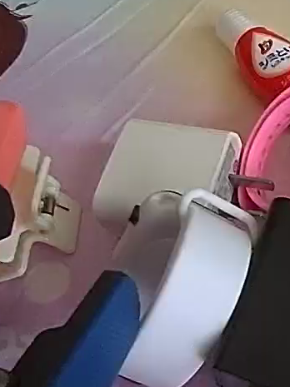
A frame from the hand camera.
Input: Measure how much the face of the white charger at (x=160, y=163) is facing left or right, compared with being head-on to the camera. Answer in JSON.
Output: {"direction": "left", "degrees": 22}
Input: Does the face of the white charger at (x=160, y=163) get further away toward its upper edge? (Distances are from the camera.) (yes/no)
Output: Yes.
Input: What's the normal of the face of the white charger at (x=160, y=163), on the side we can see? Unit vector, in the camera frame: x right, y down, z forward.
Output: x=-0.35, y=-0.47, z=-0.81
